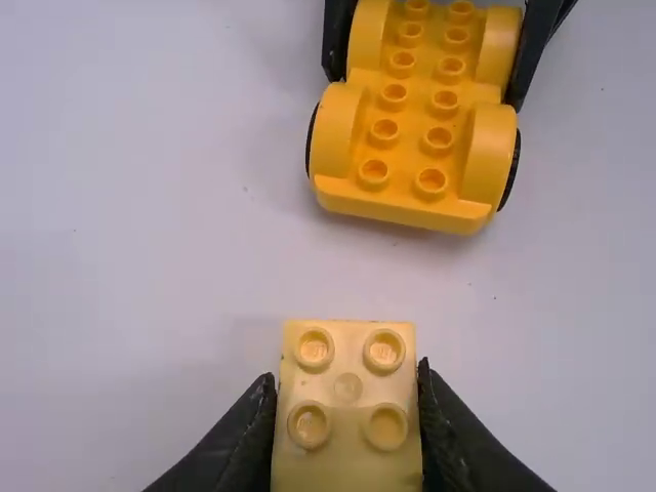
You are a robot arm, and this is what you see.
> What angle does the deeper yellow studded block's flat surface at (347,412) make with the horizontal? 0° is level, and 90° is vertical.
3°
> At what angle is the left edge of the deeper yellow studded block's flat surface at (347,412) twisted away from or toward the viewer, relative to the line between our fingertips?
0°
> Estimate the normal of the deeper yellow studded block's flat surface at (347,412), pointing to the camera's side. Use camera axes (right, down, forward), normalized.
x=-0.02, y=-0.43, z=-0.90
